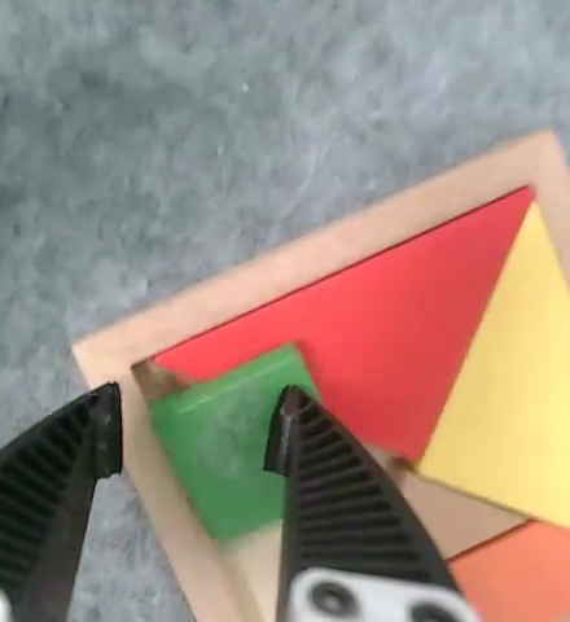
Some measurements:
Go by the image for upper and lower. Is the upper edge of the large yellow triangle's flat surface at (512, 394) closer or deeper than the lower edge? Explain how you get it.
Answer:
Normal (right, down, forward): [0.25, 0.11, -0.96]
Result: Closer
